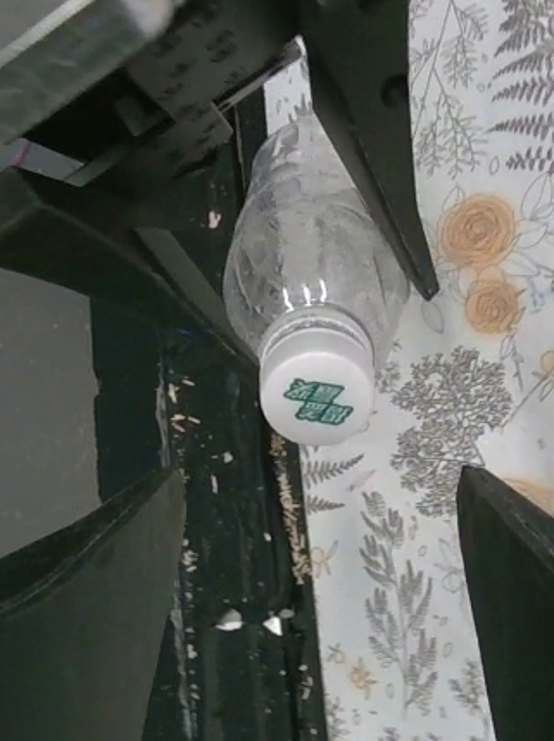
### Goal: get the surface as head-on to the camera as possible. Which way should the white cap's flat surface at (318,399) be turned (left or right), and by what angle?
0 degrees

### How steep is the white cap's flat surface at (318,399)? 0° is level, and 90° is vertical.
46 degrees

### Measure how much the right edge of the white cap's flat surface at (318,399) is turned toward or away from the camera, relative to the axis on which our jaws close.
Away from the camera by 1 degree

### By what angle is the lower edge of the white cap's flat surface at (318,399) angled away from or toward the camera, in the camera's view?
Away from the camera by 30 degrees

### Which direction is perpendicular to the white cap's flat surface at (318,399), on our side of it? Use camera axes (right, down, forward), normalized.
(-0.05, 0.47, -0.88)

